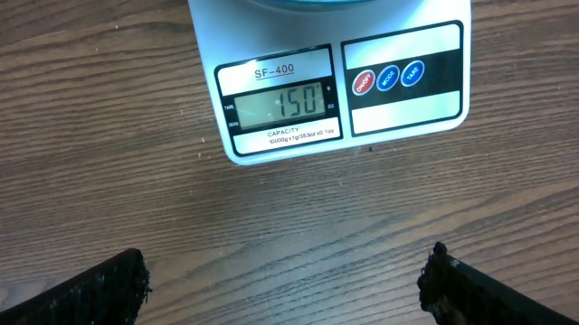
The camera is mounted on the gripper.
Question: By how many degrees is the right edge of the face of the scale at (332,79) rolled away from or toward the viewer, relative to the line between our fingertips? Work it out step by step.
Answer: Normal (right, down, forward): [0.00, 0.31, -0.95]
Line between the fingertips: [1.00, 0.01, 0.00]
Result: Away by 1 deg

